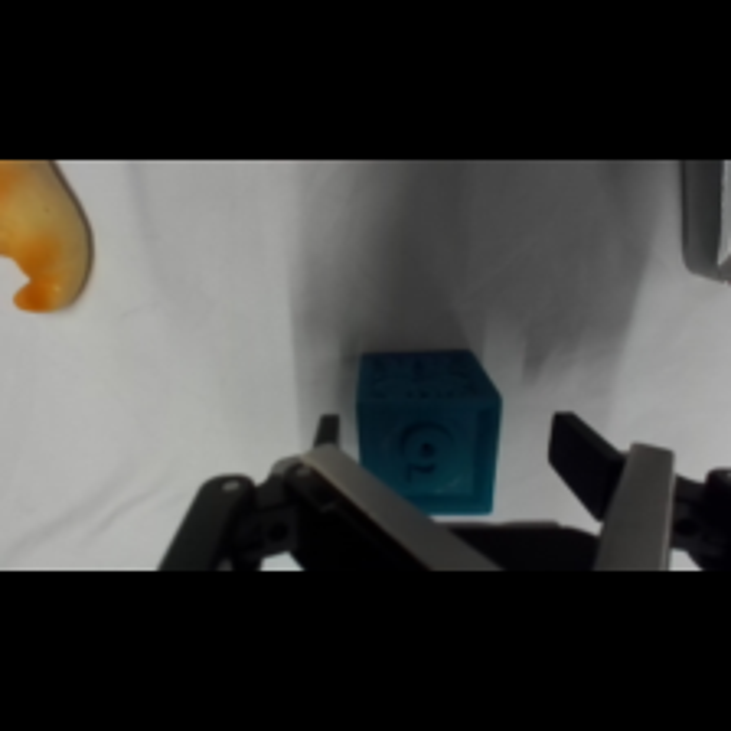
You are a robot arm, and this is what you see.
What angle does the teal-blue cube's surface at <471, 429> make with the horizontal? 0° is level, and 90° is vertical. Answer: 2 degrees.
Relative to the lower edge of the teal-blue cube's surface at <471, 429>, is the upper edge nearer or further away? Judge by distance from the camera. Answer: Nearer.
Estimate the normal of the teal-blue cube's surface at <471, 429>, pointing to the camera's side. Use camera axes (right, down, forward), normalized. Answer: (-0.03, 0.32, -0.95)
